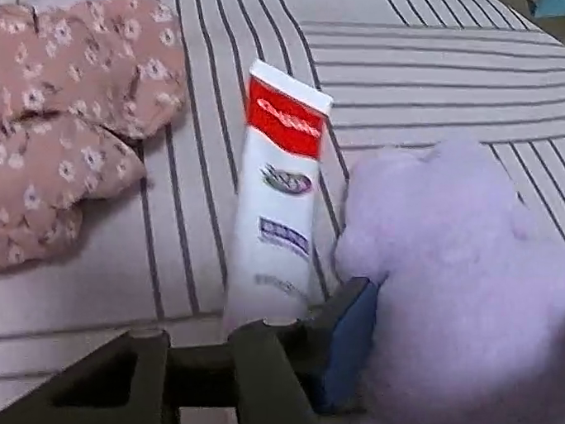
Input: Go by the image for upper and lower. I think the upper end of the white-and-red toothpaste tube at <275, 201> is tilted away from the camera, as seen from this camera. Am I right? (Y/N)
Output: Y
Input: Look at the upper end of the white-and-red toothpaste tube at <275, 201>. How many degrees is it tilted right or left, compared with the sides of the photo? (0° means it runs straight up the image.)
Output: right by 6 degrees
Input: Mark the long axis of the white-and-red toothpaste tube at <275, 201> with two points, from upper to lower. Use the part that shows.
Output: <293, 65> and <264, 337>
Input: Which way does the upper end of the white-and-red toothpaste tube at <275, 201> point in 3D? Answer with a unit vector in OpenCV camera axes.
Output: x=0.07, y=-0.67, z=0.74
